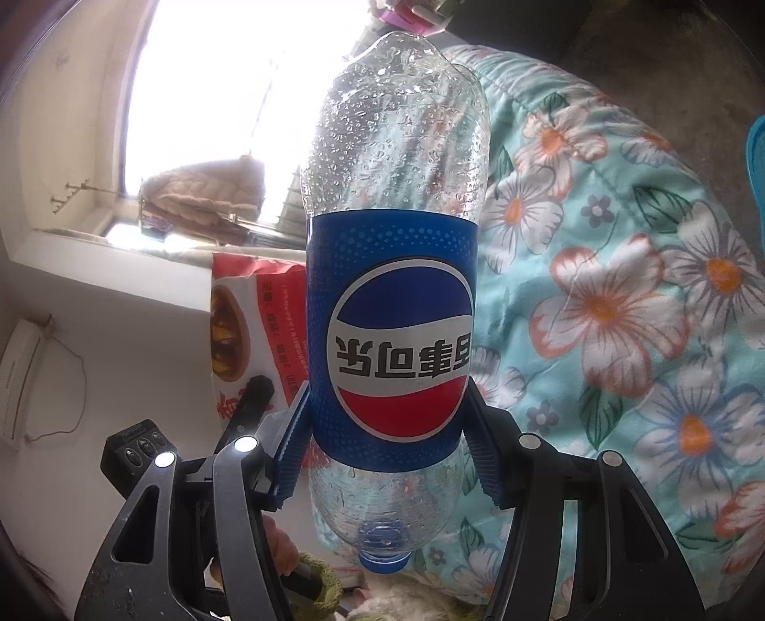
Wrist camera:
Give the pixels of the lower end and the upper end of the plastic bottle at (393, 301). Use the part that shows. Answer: (385, 572) and (400, 32)
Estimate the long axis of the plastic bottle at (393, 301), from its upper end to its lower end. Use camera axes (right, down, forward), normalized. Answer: [-0.03, 0.99, 0.11]
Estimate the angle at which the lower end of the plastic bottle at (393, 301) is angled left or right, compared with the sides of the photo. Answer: 2 degrees left
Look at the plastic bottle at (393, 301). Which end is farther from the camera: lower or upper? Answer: lower
